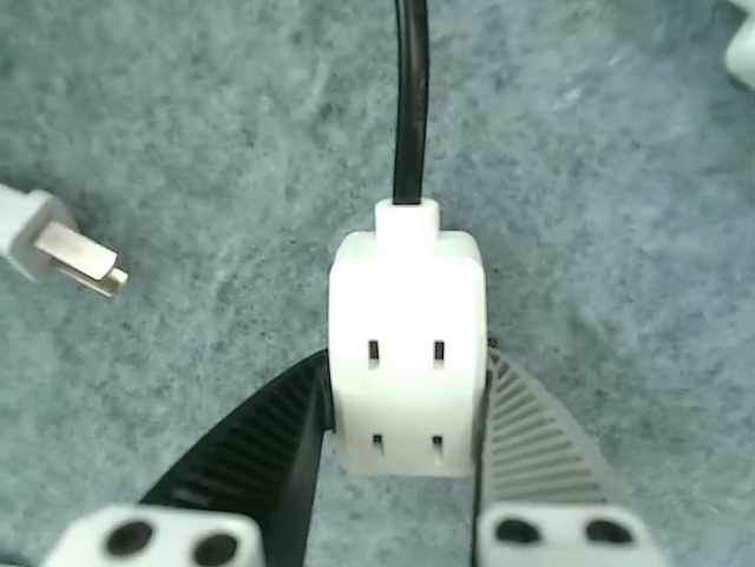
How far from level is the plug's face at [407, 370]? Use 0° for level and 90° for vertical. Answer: 9 deg.
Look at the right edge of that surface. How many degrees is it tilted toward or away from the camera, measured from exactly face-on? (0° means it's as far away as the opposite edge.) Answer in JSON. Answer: {"direction": "toward", "degrees": 5}
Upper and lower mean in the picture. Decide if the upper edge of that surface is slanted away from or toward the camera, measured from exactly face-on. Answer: Toward.
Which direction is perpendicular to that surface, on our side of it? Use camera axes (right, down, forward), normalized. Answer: [-0.13, 0.30, -0.95]
